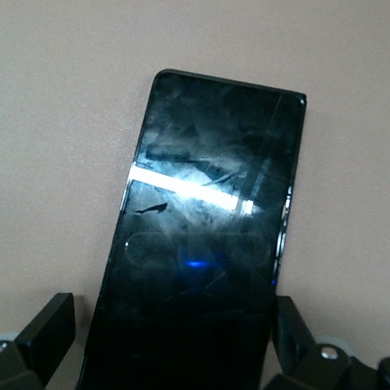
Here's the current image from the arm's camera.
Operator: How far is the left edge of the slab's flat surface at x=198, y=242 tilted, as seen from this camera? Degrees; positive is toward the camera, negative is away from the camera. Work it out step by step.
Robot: Normal (right, down, forward): [-0.04, -0.13, -0.99]
Result: -2
